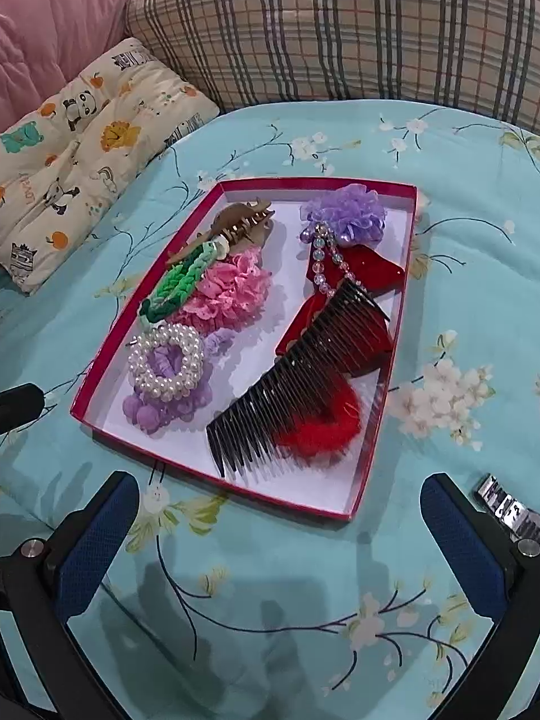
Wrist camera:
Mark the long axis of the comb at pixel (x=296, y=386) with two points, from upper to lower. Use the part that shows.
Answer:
(x=377, y=301) and (x=213, y=469)
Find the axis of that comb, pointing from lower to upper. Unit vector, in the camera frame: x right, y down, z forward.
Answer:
x=0.67, y=-0.72, z=-0.19
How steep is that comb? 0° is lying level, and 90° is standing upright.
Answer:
24 deg
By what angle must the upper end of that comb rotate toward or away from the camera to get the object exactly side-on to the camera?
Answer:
turn it 13 deg away from the camera
